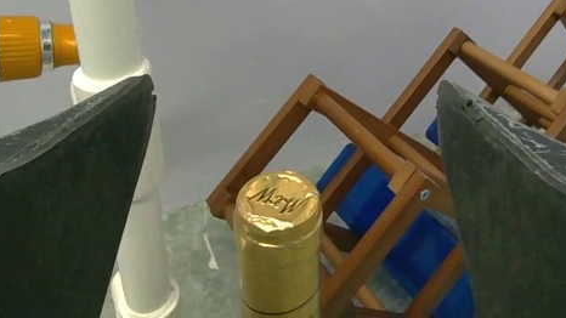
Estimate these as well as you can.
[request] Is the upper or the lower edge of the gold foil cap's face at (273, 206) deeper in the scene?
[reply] upper
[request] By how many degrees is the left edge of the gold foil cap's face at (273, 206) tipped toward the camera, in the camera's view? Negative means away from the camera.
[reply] -5
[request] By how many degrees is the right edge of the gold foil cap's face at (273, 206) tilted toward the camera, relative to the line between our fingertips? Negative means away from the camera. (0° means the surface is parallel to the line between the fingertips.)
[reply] 2
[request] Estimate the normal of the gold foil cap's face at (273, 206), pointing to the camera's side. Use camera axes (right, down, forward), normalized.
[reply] x=-0.05, y=-0.74, z=-0.67
